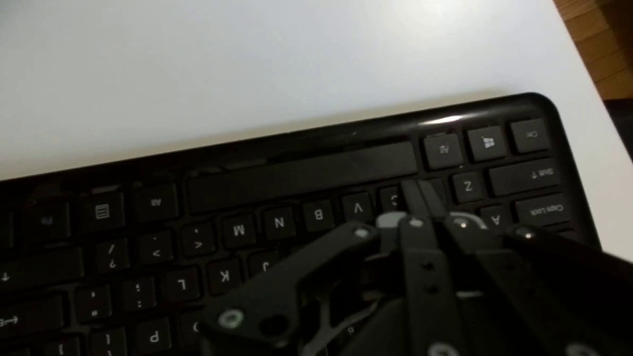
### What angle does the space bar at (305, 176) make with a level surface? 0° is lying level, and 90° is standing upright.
0 degrees

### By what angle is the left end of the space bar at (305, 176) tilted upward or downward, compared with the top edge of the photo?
down by 11 degrees

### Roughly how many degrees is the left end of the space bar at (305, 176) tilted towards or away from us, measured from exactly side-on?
towards by 1 degree

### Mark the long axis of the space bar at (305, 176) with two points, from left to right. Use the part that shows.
(189, 198) and (415, 156)

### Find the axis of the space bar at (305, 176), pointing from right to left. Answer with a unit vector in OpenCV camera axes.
[-0.98, 0.18, -0.04]

